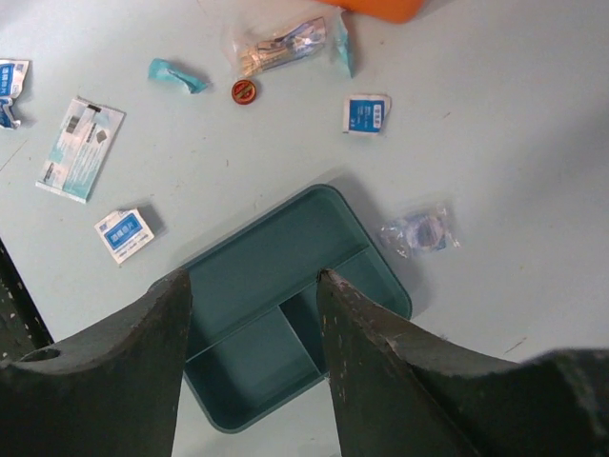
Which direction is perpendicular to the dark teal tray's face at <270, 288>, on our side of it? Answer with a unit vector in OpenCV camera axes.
x=0.09, y=-0.13, z=-0.99
